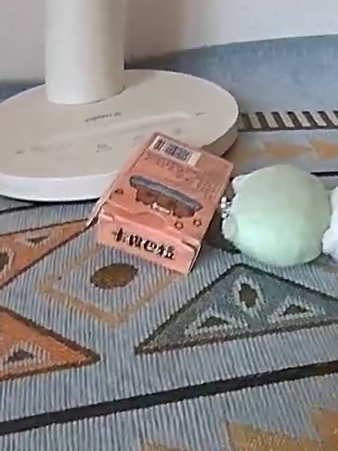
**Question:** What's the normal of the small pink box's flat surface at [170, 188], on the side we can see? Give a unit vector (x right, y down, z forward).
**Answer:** [0.26, -0.68, -0.69]

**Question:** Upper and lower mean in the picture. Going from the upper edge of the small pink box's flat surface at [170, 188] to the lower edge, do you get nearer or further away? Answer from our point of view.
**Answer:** Nearer.

